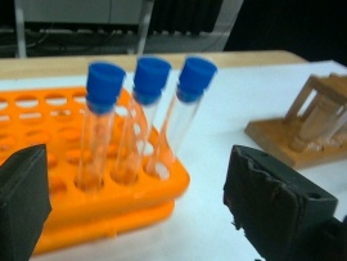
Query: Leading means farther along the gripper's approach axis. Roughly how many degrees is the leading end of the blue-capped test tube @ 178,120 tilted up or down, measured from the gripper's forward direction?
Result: down by 64°
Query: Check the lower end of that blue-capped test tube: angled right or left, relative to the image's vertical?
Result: left
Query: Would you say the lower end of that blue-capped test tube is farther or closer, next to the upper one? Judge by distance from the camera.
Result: farther
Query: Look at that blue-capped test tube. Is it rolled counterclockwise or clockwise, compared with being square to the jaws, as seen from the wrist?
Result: clockwise
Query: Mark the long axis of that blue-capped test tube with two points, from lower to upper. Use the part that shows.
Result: 154,176 and 203,58
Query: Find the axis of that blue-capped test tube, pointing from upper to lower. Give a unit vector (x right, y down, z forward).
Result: x=-0.31, y=0.76, z=0.57
